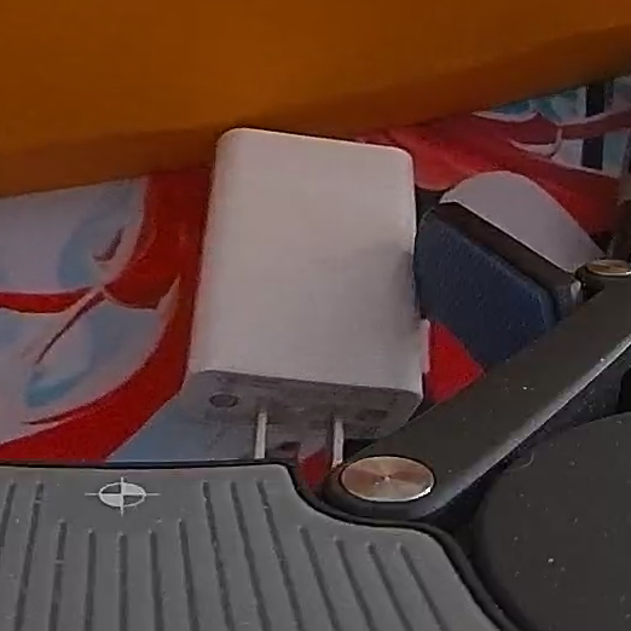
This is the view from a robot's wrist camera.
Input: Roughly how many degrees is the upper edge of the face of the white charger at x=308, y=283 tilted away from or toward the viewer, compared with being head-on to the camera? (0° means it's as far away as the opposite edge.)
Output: Away by 31 degrees.
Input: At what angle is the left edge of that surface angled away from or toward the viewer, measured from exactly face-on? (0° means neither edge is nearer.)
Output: Toward by 11 degrees.
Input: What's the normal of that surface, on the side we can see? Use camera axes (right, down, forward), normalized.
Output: (0.17, -0.47, -0.86)
